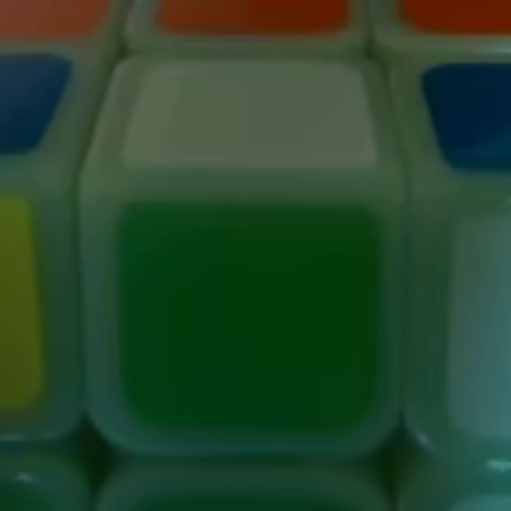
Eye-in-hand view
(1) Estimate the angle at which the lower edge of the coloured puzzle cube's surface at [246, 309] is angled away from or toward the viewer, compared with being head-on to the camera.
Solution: 32 deg away
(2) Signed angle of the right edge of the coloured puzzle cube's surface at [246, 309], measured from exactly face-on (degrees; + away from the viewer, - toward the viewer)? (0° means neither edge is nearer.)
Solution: -3
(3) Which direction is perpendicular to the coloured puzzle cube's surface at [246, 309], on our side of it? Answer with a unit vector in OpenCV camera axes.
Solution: x=-0.04, y=0.50, z=-0.87
